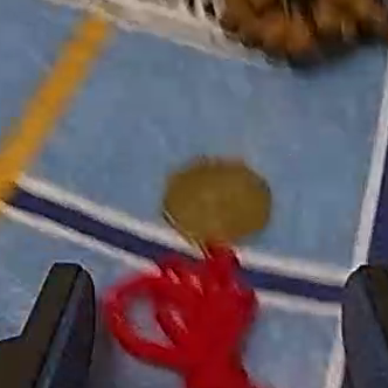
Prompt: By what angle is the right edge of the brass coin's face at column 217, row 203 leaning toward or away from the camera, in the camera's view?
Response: 8° away

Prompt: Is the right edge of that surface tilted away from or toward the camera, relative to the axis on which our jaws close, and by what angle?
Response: 6° away

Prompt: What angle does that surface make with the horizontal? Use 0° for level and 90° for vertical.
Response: 2°

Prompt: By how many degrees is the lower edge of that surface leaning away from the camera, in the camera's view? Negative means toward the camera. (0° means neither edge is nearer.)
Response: -34

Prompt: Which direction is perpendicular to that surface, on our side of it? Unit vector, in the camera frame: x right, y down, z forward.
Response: [0.09, -0.57, -0.82]

